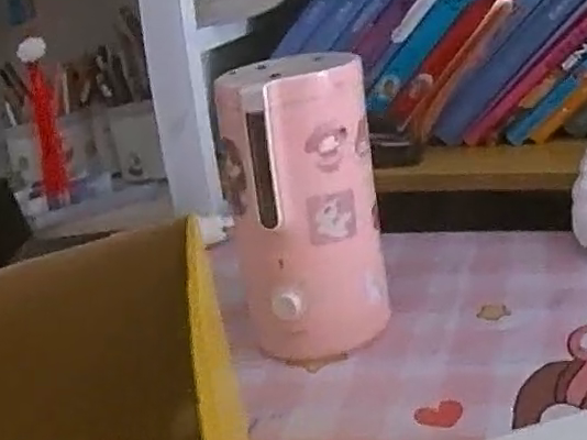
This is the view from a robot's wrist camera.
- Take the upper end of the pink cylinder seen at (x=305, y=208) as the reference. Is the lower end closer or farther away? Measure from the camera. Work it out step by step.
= Ends: lower (x=330, y=360); upper (x=285, y=57)
Axis, upper to lower (right, down, forward): [0.17, 0.93, 0.32]
Result: farther away
